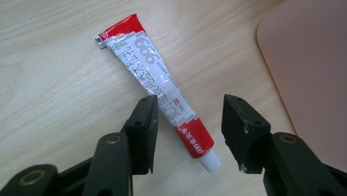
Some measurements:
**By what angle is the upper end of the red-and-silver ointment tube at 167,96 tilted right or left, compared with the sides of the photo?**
Left by 34 deg.

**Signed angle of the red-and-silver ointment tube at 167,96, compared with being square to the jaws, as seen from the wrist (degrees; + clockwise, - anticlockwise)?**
-35

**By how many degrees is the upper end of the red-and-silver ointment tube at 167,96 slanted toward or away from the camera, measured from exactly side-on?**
Toward the camera by 3 deg.

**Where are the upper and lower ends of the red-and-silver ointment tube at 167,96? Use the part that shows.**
117,22 and 217,169

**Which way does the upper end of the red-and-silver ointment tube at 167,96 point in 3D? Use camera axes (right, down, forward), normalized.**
x=-0.56, y=-0.83, z=-0.07

